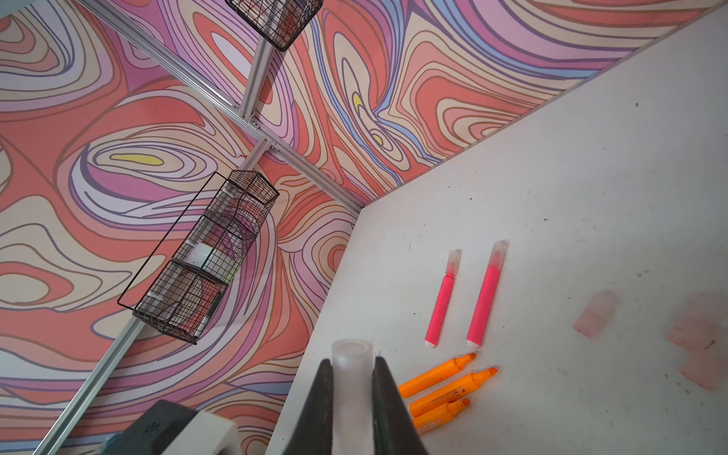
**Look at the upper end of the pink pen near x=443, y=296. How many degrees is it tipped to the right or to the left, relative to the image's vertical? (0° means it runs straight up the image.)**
16° to the right

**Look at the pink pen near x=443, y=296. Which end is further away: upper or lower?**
The upper end

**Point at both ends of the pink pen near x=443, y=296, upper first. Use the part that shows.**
x=457, y=249 and x=429, y=347

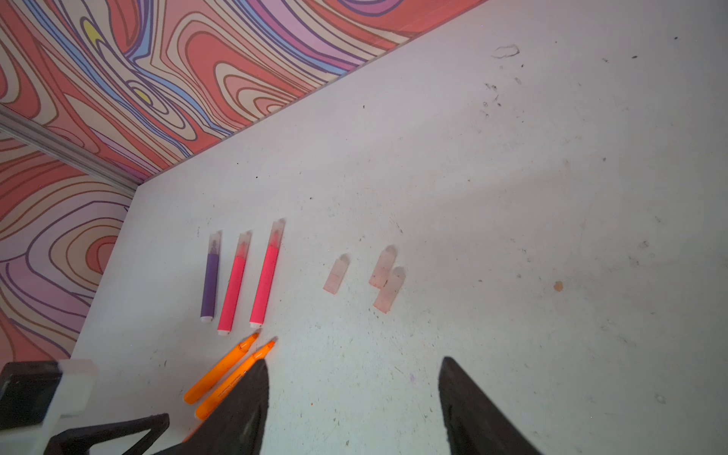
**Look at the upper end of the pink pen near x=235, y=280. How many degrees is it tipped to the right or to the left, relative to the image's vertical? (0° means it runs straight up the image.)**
13° to the right

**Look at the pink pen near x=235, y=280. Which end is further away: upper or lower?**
The upper end

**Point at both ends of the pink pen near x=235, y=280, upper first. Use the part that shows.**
x=247, y=230 and x=222, y=335

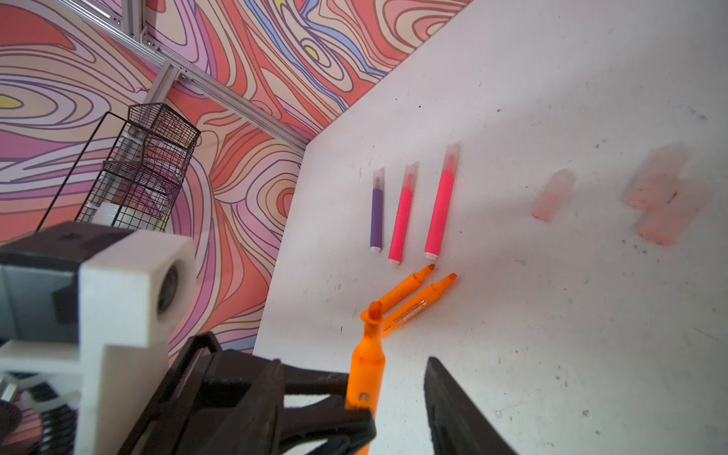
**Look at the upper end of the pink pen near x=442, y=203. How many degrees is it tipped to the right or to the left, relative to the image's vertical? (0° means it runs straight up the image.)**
12° to the right

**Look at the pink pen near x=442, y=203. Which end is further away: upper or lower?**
The upper end

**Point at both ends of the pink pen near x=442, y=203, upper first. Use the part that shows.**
x=455, y=143 and x=429, y=259

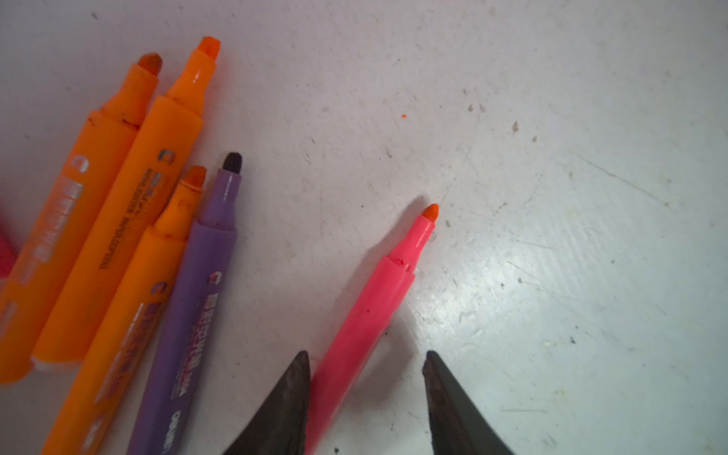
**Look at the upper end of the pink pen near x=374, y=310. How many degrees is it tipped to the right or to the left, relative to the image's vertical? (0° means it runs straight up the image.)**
31° to the right

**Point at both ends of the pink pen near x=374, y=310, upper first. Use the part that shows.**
x=436, y=204 and x=294, y=444

